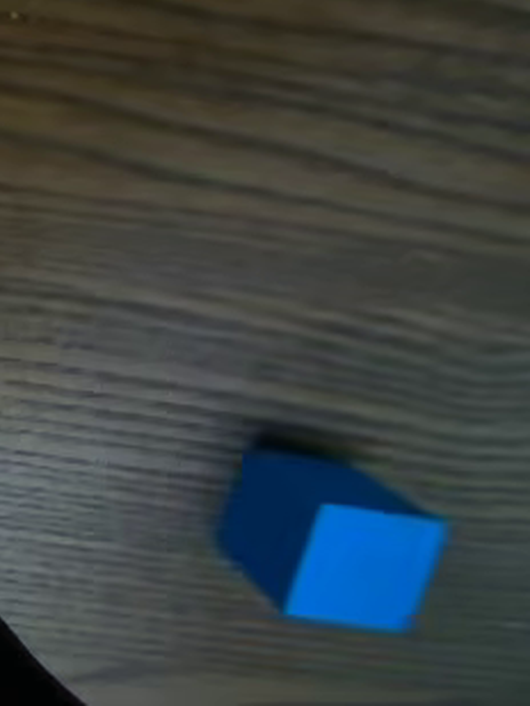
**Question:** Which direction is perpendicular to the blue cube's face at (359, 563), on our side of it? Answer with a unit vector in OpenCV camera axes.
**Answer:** (0.51, 0.26, -0.82)

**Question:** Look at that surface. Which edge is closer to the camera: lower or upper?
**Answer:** upper

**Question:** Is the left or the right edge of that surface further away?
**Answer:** right

